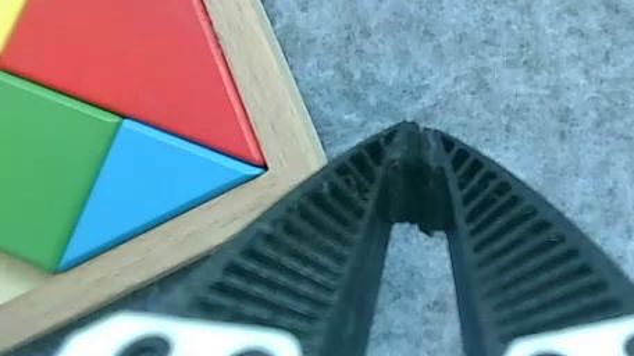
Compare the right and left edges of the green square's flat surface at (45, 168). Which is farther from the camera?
the left edge
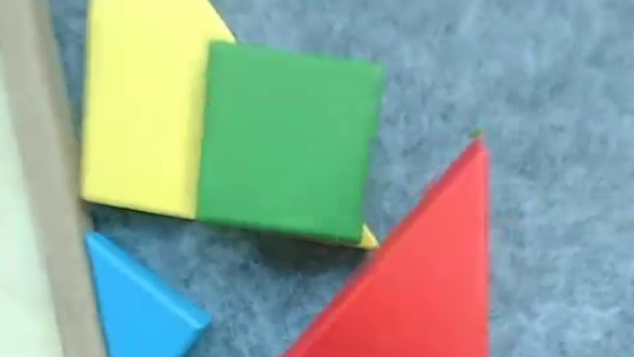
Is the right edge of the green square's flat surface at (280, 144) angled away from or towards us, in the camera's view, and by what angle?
7 degrees towards us
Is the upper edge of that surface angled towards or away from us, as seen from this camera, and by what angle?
3 degrees away from us
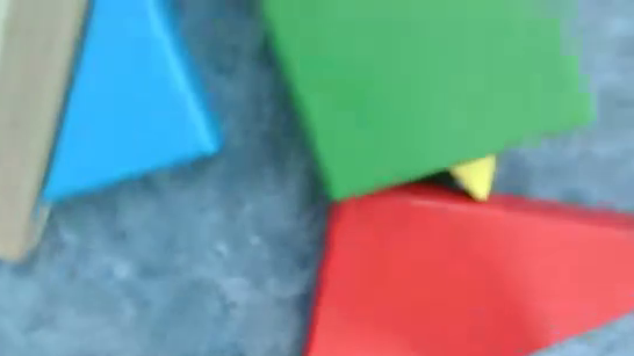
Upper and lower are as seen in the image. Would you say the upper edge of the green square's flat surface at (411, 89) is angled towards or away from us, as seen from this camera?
towards us
